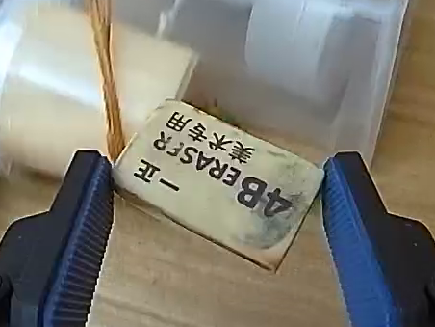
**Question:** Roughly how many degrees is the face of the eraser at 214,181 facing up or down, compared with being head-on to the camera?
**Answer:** 23 degrees up

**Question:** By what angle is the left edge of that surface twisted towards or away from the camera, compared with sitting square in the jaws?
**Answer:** 0 degrees

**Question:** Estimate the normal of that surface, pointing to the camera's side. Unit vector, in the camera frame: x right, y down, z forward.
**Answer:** x=0.01, y=-0.42, z=-0.91

